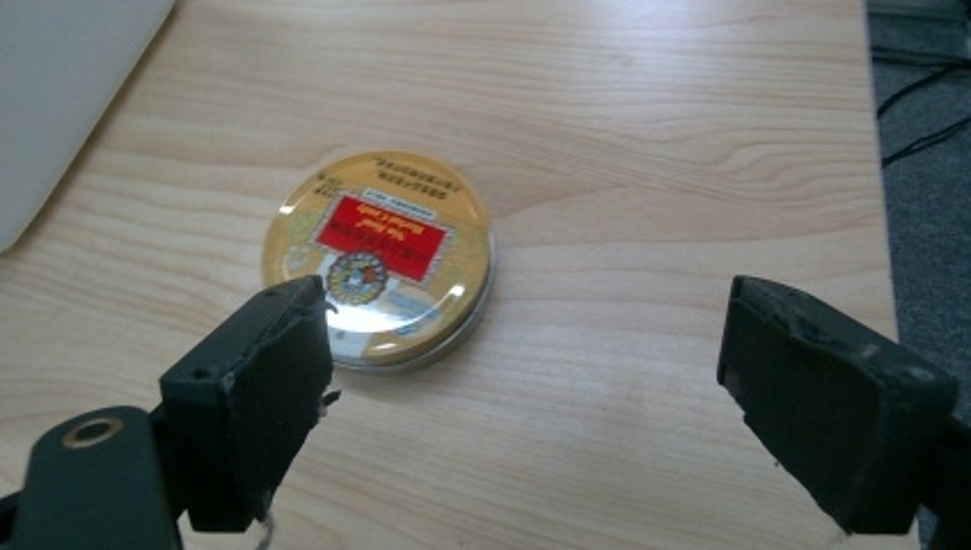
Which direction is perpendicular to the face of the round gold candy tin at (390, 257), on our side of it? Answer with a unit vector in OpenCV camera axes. [-0.06, -0.39, -0.92]
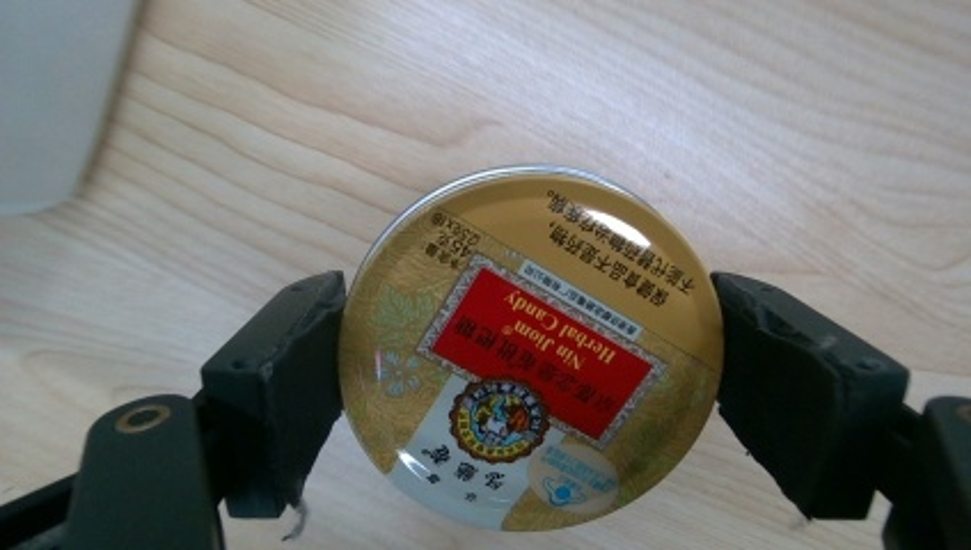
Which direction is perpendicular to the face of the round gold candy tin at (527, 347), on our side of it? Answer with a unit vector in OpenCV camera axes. [0.03, 0.26, -0.97]
